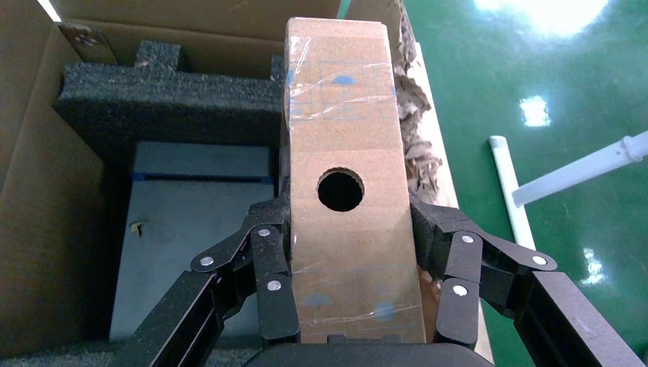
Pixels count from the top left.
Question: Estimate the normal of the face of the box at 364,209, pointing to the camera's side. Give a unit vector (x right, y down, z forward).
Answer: x=0.08, y=-0.30, z=-0.95

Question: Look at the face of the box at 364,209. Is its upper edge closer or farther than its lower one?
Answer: Farther

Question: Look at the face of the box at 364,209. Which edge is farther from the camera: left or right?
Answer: Right

